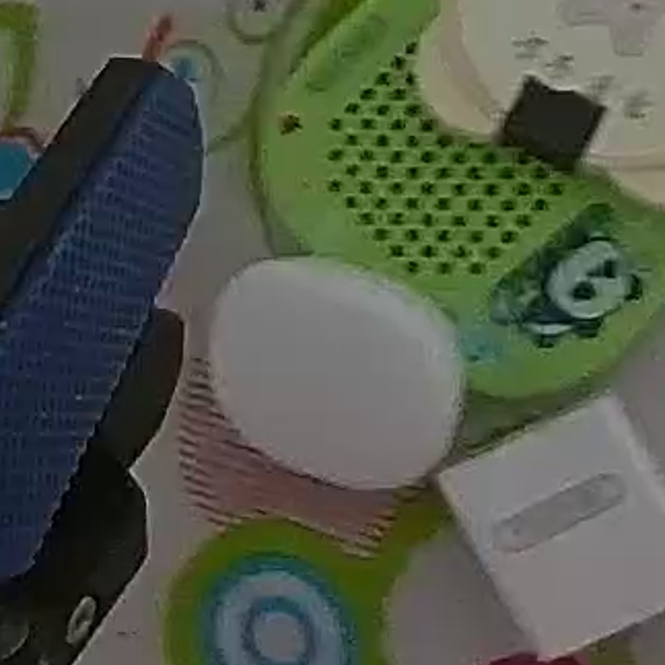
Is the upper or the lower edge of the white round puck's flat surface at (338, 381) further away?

The lower edge

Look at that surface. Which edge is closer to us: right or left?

The right edge

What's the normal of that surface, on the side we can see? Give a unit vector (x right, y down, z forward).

[-0.43, 0.20, -0.88]

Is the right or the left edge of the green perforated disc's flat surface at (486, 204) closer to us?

The right edge

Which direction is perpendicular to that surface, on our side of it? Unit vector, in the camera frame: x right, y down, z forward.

[-0.27, 0.08, -0.96]

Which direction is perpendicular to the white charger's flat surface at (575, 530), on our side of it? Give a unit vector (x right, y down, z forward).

[-0.28, 0.03, -0.96]

